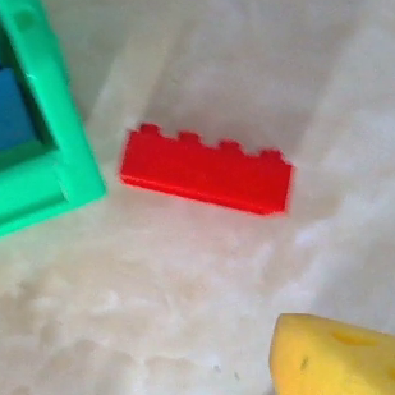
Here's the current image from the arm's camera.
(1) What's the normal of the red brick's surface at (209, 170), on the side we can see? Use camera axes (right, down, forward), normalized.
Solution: (0.13, -0.09, -0.99)
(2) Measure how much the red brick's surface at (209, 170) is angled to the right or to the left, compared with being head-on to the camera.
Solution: 9 deg right.
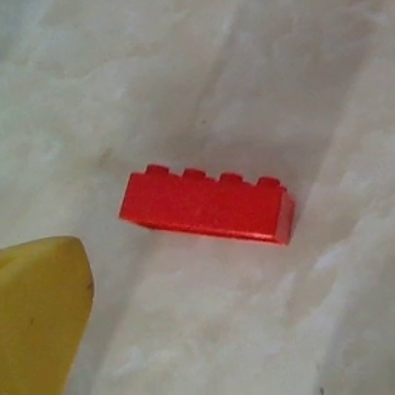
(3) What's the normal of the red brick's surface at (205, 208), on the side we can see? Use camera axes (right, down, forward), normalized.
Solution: (-0.28, -0.20, -0.94)
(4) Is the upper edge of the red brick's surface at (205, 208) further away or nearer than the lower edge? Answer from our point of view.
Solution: Further away.
